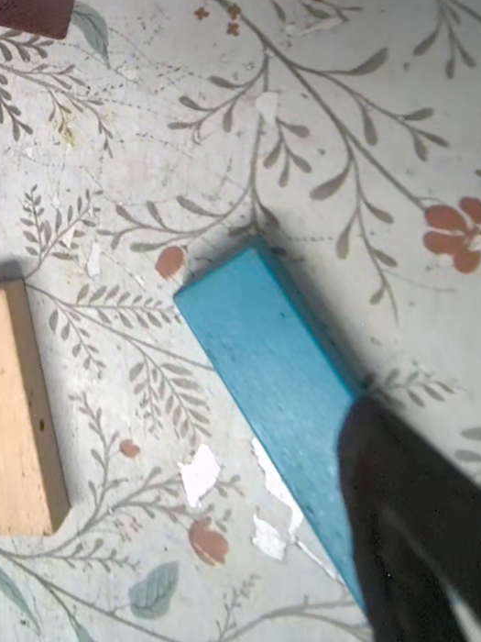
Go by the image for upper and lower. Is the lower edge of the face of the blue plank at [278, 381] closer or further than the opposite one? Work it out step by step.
Normal (right, down, forward): x=-0.18, y=0.30, z=-0.94
Result: Further.

